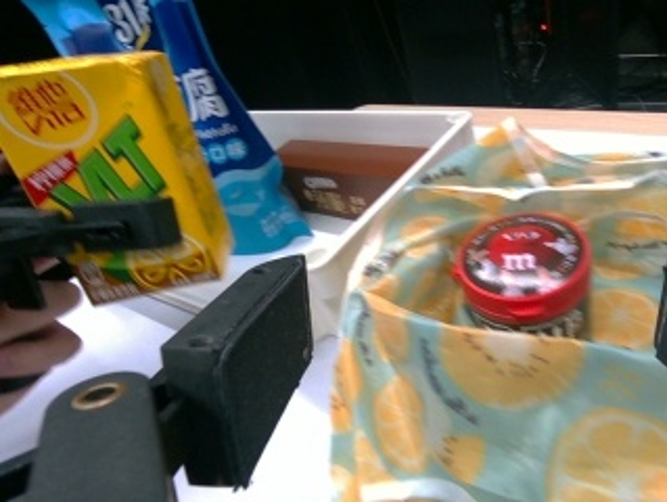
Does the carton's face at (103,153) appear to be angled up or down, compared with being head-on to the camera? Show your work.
Normal (right, down, forward): (-0.01, 0.37, -0.93)
Result: down
